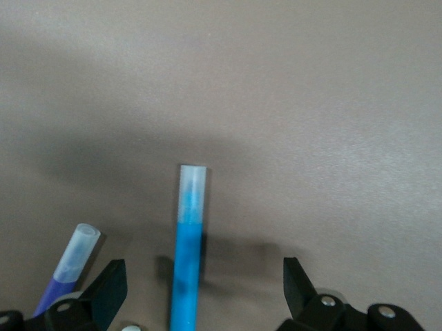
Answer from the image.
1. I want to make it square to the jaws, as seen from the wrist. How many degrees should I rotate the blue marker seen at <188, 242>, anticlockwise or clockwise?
turn it anticlockwise by 5 deg
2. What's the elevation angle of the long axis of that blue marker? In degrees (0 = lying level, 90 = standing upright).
2 deg
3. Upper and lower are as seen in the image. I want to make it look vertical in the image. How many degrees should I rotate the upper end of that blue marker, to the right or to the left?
turn it left by 4 deg
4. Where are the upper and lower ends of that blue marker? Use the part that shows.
<193, 165> and <183, 330>
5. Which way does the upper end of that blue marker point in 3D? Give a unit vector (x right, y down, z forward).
x=0.07, y=-1.00, z=0.02
